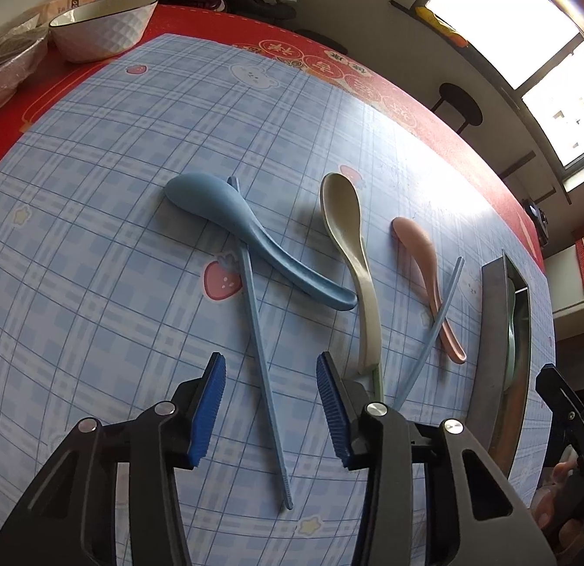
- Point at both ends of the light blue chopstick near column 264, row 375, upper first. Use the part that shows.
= column 240, row 238 and column 291, row 509
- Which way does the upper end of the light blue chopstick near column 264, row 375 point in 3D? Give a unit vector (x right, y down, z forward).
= (-0.20, -0.95, 0.23)
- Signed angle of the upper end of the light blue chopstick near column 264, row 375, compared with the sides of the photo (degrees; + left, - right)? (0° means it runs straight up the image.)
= 10
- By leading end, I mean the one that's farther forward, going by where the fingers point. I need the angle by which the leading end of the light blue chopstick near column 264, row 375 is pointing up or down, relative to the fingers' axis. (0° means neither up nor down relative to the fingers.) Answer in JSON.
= {"direction": "up", "degrees": 61}
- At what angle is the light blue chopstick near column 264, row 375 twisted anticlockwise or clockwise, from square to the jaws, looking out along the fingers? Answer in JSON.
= {"direction": "anticlockwise", "degrees": 12}
